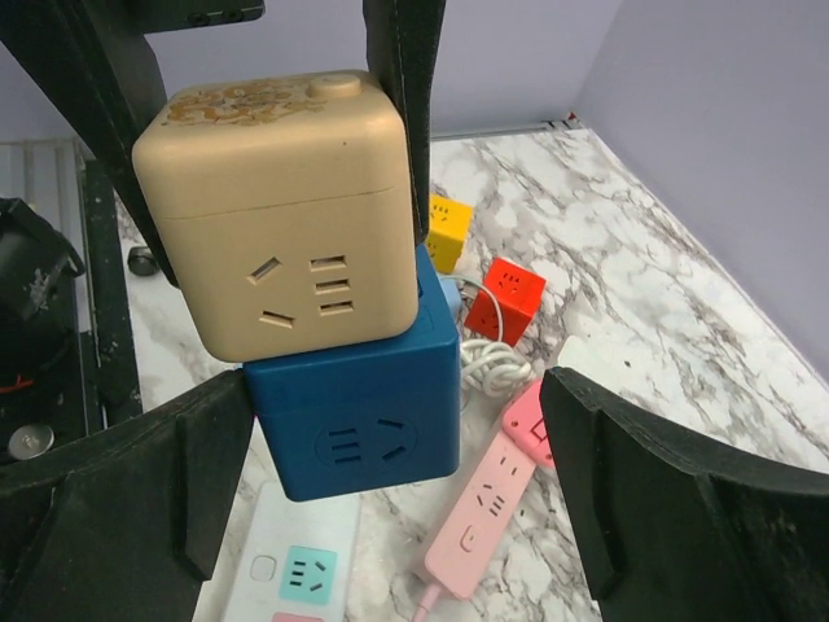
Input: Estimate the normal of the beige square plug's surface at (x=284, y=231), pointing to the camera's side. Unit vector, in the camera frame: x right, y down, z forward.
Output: (0.19, 0.49, -0.85)
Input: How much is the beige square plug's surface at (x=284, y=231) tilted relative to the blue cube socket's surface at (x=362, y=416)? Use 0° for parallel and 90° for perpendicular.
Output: 3°
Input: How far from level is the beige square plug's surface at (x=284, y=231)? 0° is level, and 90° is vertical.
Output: 66°
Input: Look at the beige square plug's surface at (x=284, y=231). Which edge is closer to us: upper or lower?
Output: the upper edge
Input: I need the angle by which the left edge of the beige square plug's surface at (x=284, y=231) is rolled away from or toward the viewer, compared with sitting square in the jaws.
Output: toward the viewer by 11°
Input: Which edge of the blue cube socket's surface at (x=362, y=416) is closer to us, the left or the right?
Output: the left edge
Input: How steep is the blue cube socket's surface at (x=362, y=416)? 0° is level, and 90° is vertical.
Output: 69°
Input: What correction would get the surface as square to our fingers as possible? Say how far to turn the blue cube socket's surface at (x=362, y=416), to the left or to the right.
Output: turn it to the left by 13°
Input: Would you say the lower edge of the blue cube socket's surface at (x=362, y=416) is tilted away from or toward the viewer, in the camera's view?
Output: away from the viewer
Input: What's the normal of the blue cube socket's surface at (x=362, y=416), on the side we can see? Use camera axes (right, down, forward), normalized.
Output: (0.21, 0.53, -0.82)
